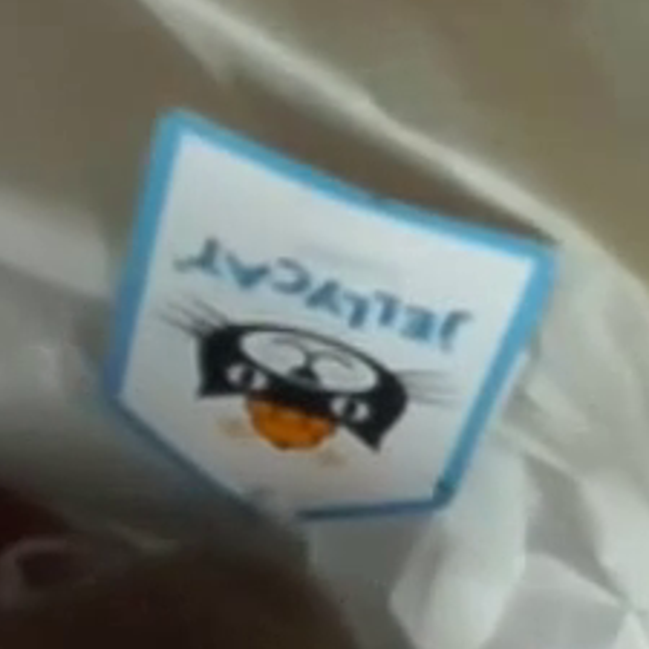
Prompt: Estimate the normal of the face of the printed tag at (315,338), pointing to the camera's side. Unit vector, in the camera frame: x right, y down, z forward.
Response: [-0.23, 0.74, -0.63]

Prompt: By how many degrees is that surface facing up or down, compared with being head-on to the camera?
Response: 50 degrees down.

